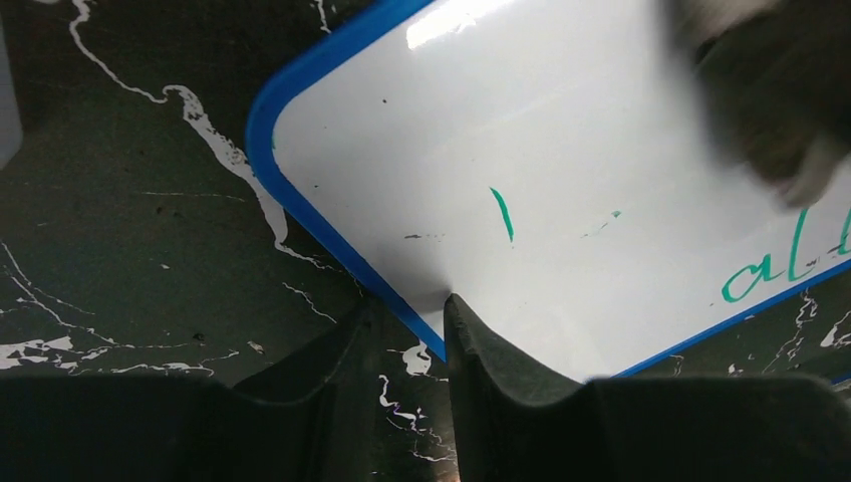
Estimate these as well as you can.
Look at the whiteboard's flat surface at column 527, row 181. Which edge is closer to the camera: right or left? left
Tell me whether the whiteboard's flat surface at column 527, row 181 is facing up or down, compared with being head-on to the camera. down
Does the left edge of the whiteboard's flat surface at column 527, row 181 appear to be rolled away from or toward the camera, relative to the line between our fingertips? toward
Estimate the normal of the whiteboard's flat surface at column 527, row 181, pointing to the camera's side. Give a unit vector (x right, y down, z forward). [0.24, 0.63, -0.74]
